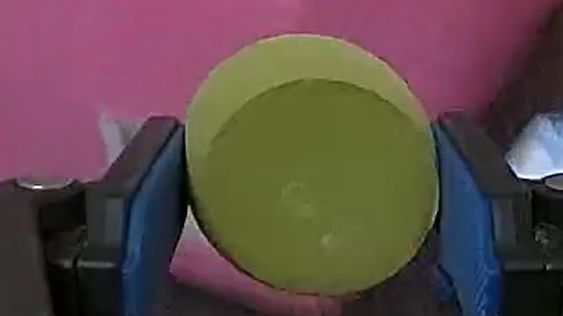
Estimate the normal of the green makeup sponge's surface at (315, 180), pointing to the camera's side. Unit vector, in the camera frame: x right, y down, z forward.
(-0.01, 0.28, -0.96)
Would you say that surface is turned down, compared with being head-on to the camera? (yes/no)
Yes.
